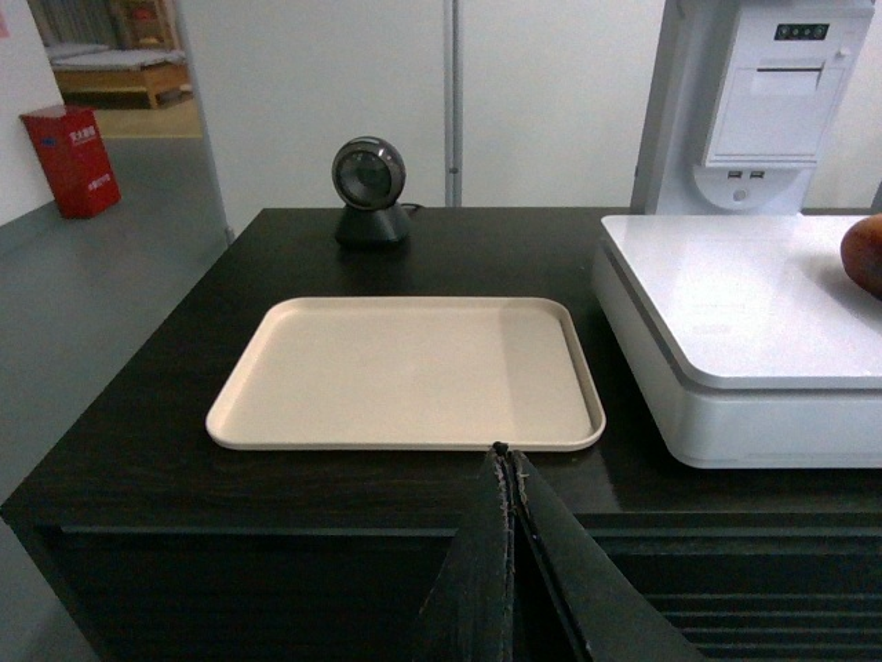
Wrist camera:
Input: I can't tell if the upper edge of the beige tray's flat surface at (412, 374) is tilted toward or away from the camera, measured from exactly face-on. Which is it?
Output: Away
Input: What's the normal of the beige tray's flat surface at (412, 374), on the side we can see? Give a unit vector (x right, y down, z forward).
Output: (-0.03, -0.85, -0.52)
